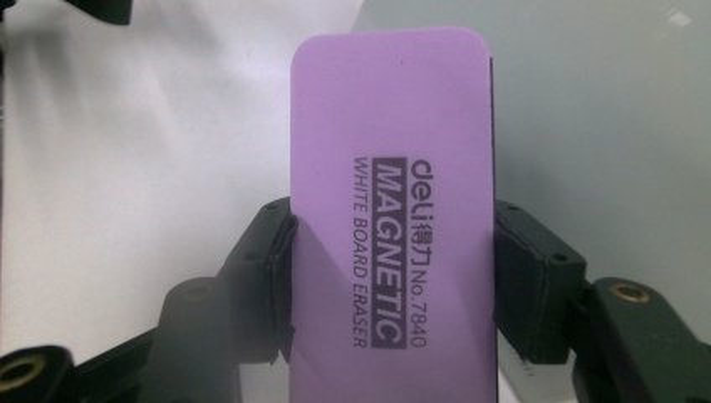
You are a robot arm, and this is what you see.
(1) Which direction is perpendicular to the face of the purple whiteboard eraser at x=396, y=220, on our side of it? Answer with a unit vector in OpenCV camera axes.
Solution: [-0.14, -0.12, -0.98]
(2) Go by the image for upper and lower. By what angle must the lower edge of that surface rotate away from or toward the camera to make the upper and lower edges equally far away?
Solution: turn it 4° away from the camera
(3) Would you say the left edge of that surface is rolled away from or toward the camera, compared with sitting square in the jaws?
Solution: away from the camera
